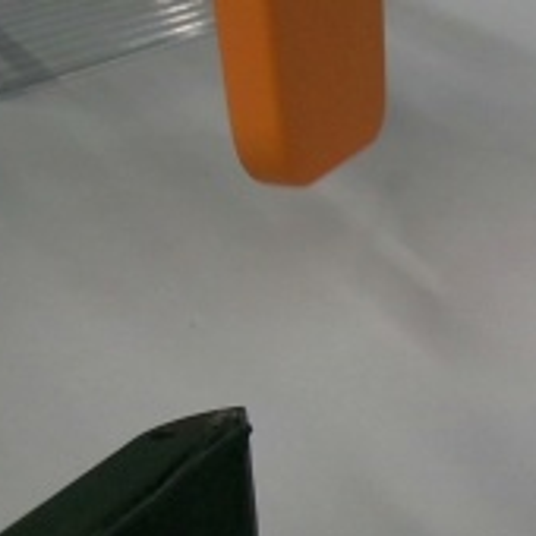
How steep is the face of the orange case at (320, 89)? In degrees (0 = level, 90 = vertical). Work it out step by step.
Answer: Normal (right, down, forward): x=0.78, y=0.10, z=-0.62
Up: x=-0.23, y=-0.75, z=-0.62
Result: 82 degrees
